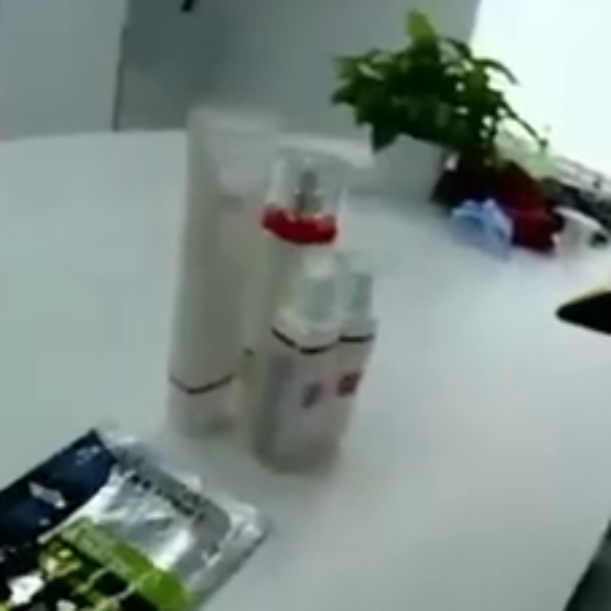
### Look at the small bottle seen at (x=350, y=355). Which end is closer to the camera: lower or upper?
The upper end.

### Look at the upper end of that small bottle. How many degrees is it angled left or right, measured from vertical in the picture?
Right by 10 degrees.

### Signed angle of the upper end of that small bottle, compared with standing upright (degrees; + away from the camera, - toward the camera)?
1

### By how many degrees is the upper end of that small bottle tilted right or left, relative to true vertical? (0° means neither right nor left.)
Left by 6 degrees.

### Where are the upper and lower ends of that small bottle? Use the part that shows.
(x=366, y=259) and (x=332, y=452)

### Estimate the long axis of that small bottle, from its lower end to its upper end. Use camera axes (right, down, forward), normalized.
(0.12, -0.92, -0.38)

